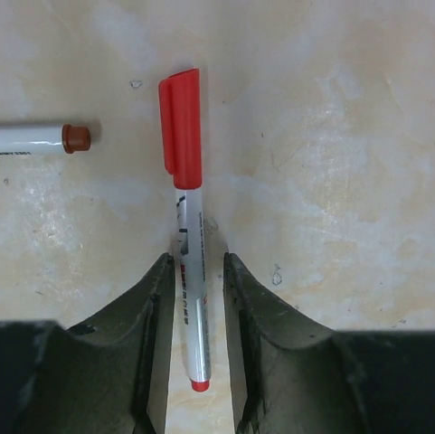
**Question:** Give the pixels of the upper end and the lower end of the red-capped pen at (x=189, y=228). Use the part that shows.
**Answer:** (x=178, y=70) and (x=201, y=391)

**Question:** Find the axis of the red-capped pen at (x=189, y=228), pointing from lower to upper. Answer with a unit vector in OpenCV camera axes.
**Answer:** (-0.04, -0.95, -0.32)

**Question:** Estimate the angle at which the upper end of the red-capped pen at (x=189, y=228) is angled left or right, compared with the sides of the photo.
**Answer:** 4° left

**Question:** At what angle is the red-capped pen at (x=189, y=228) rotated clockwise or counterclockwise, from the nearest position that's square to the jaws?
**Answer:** 3° counterclockwise

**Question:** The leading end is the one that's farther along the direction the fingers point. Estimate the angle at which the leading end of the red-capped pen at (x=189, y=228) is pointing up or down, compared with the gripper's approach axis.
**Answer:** 59° up

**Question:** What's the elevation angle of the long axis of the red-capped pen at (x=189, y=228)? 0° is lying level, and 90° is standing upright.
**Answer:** 1°

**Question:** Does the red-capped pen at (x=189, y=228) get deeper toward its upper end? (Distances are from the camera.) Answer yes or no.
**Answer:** no

